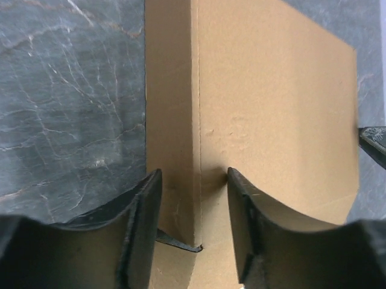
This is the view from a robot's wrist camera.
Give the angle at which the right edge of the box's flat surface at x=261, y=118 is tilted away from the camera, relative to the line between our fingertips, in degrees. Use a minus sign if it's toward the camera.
39
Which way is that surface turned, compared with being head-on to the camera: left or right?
Right
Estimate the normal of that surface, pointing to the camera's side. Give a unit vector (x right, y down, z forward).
[0.61, 0.00, -0.79]
